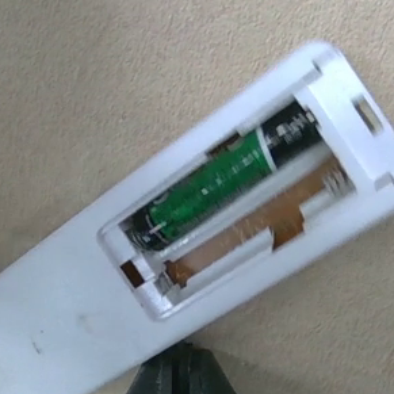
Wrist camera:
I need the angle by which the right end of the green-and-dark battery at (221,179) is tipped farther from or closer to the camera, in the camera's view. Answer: closer to the camera by 15°
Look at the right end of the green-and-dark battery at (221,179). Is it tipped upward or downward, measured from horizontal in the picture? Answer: upward
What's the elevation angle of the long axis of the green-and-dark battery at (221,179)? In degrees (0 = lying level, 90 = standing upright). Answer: 1°
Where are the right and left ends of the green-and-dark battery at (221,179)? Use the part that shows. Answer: (313,115) and (133,241)
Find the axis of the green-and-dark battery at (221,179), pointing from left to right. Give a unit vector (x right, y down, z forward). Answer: x=0.78, y=-0.55, z=-0.29
